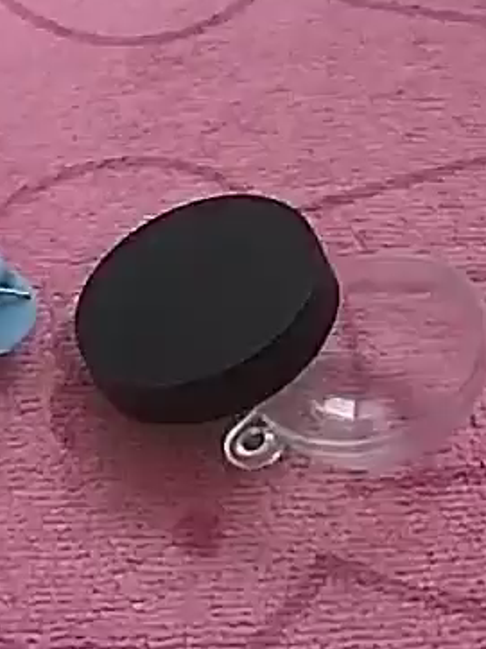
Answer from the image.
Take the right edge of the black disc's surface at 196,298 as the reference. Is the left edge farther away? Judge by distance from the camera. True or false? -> true
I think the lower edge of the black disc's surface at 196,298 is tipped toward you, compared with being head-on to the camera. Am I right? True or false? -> true
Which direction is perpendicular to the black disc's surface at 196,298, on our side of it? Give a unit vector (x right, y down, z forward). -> [-0.30, -0.66, -0.69]
